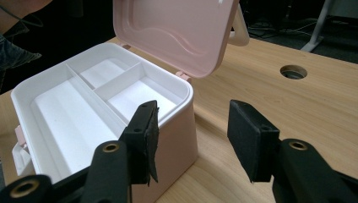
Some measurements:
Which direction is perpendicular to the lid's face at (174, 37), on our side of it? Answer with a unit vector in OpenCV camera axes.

(-0.67, 0.15, -0.73)

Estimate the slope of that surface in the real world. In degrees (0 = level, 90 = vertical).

60°.

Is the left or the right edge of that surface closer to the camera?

Right.

